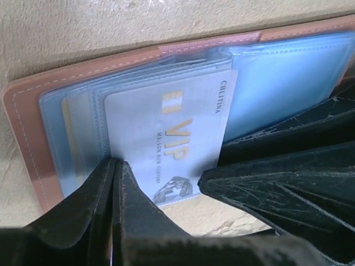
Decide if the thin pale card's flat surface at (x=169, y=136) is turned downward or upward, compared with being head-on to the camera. downward
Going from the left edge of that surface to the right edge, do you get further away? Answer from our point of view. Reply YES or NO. YES
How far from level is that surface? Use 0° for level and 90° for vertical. 2 degrees
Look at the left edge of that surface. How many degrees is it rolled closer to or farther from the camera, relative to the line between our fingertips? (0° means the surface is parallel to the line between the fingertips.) closer to the camera by 16 degrees
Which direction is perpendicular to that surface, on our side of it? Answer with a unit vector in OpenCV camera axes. (0.38, 0.67, -0.64)
